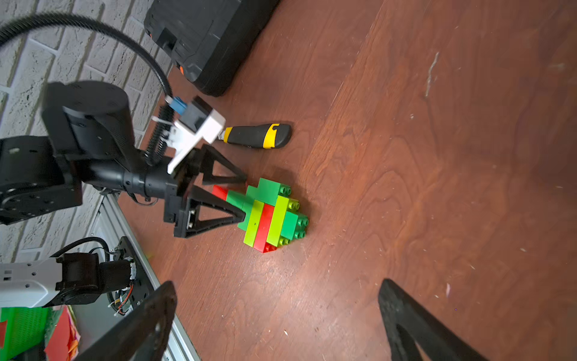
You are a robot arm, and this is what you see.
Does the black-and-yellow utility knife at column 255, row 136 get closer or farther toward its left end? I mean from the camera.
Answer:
farther
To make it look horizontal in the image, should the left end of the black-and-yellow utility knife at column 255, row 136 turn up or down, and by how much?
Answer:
turn it 2 deg down
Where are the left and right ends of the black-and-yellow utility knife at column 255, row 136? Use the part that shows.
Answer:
column 218, row 135 and column 291, row 137
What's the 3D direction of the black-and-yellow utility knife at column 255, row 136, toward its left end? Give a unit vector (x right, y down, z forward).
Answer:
[-0.87, -0.13, 0.47]
